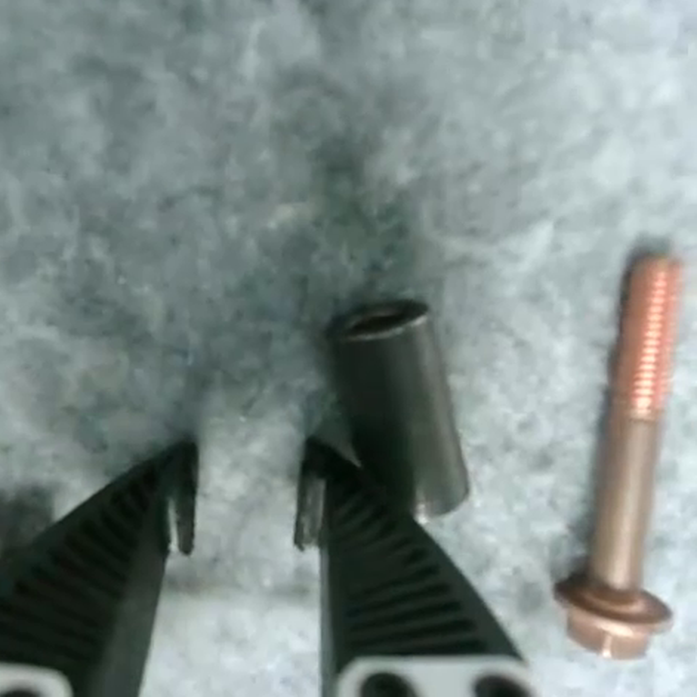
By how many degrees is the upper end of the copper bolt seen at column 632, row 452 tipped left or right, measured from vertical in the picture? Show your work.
Ends: upper column 660, row 256; lower column 602, row 655
Result: Right by 8 deg.
